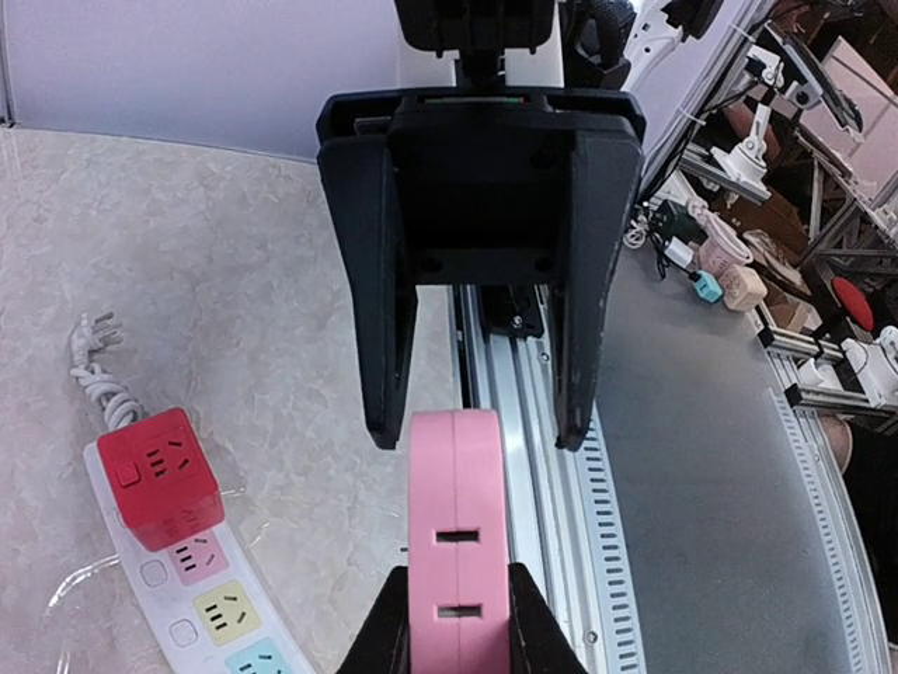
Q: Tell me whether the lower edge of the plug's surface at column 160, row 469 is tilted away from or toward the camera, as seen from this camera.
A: toward
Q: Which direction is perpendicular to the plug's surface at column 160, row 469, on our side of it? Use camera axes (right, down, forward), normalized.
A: x=0.35, y=-0.57, z=-0.74
